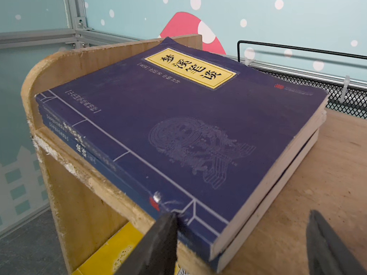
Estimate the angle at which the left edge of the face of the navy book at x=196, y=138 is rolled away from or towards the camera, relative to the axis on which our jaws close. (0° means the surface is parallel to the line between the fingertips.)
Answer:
0 degrees
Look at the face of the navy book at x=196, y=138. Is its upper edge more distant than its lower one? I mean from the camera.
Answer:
yes
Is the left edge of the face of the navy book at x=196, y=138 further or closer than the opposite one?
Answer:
further
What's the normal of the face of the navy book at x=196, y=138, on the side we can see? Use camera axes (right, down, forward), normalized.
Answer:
[-0.14, -0.76, -0.64]
